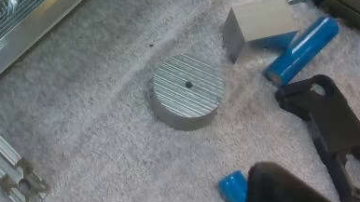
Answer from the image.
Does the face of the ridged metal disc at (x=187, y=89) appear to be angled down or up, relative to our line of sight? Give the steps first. Normal (right, down, forward): [0.11, -0.36, -0.93]
Result: up
